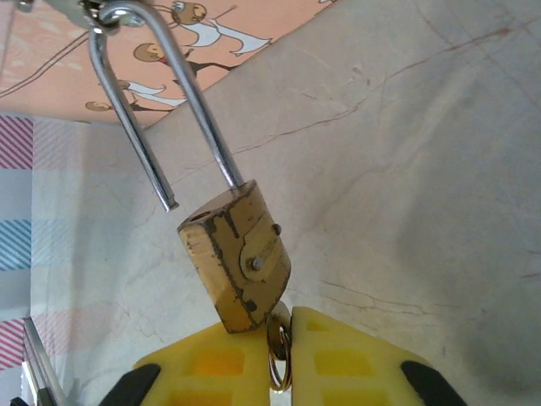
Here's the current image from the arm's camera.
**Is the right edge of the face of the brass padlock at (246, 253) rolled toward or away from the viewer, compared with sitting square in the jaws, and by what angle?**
Away by 53 deg

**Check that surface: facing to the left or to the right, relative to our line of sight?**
Right

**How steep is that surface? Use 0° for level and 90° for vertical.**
80 deg

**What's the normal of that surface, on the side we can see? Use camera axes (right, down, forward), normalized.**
(0.78, -0.17, -0.60)

